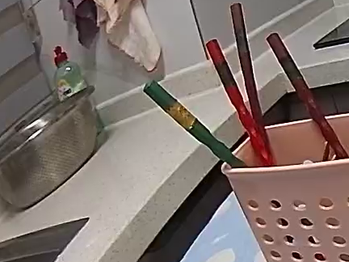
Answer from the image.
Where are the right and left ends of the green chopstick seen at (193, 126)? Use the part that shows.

(242, 169) and (146, 83)

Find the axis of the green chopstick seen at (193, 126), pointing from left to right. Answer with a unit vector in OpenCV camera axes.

[0.75, 0.61, 0.26]

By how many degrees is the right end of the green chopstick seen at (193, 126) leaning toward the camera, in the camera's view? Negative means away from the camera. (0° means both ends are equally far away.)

-17

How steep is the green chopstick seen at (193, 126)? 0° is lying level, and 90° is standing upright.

66°

